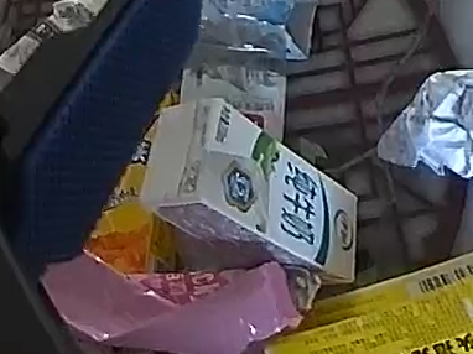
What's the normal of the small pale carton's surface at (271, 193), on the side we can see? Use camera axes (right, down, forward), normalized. x=0.75, y=-0.16, z=-0.64
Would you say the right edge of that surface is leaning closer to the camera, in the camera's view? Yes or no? no
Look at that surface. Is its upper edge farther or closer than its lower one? farther
